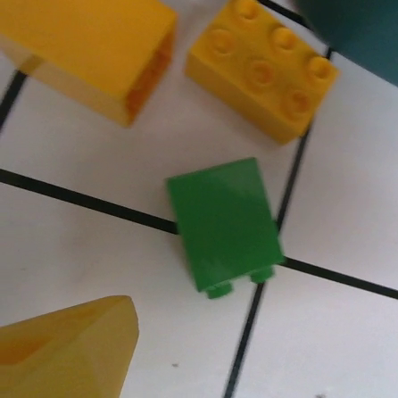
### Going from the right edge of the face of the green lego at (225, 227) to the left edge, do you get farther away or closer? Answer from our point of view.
Closer

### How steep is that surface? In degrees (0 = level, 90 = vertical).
3°

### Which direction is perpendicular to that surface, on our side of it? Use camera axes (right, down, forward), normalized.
x=0.08, y=-0.09, z=-0.99

